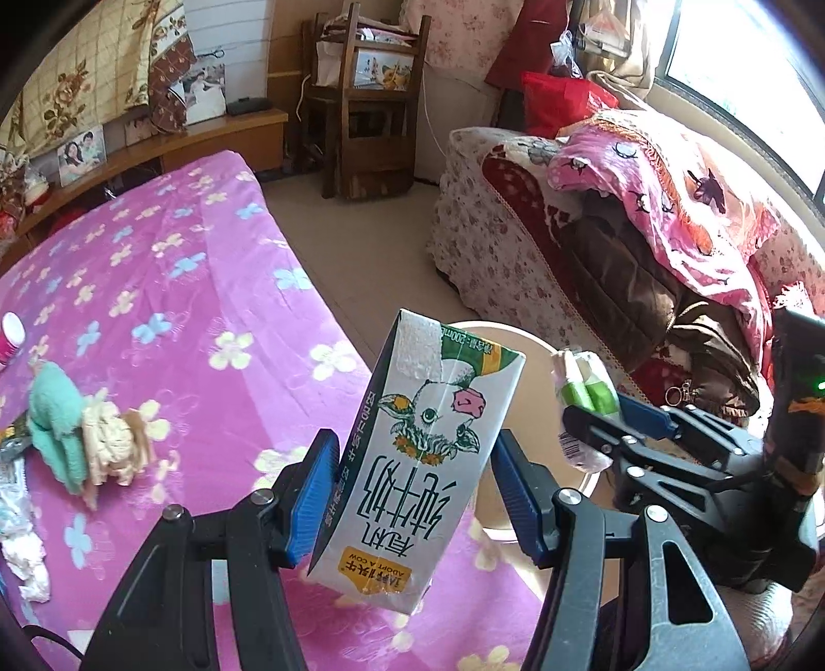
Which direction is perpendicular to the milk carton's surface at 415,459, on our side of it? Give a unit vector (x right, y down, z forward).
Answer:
(-0.10, -0.25, -0.96)
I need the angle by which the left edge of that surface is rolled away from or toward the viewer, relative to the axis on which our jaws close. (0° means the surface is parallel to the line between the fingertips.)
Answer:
Away from the viewer by 7°
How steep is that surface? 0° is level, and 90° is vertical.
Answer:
30°
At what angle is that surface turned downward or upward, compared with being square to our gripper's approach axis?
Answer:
Upward by 26°
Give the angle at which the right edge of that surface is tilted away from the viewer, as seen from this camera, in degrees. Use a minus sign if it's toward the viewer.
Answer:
-5
